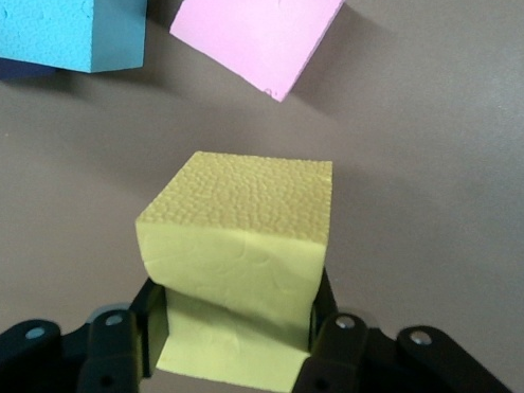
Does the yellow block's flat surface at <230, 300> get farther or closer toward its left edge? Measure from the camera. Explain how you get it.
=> Normal (right, down, forward): x=-0.17, y=0.46, z=-0.87
Result: farther
